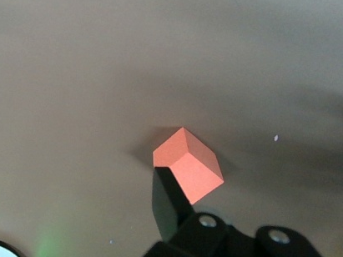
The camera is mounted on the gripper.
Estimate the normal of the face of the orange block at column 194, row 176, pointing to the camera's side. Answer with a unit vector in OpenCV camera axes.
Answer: [0.08, 0.51, -0.86]
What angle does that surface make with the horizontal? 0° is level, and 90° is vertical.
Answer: 1°
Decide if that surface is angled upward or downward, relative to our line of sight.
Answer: down
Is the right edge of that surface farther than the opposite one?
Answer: yes
